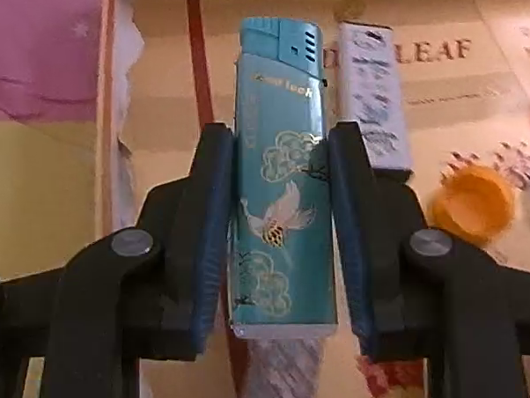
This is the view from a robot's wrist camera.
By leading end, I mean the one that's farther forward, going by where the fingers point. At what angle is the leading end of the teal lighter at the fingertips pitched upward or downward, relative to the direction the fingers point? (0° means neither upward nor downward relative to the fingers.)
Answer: 34° up.
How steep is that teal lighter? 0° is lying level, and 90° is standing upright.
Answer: 6°.
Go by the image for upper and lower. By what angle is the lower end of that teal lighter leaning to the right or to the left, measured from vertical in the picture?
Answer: 0°.
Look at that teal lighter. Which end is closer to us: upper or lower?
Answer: Lower.
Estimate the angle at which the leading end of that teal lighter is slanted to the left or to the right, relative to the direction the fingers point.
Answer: 0°.
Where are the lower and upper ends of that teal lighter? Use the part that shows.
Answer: 282,338 and 280,18
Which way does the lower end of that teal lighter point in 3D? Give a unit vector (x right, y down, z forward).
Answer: (-0.01, 0.94, -0.33)
